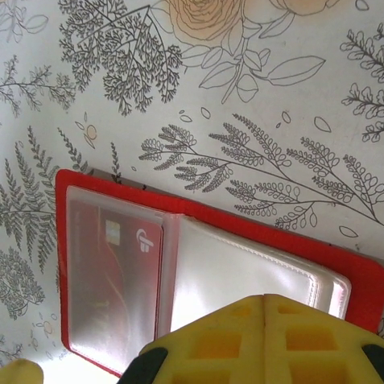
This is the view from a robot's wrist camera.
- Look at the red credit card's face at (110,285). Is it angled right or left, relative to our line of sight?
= Left
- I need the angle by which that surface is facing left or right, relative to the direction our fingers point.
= Left by 22 deg
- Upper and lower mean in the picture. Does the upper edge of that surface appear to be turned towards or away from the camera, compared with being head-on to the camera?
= Towards
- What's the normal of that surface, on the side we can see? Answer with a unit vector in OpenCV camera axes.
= (-0.54, 0.19, -0.82)
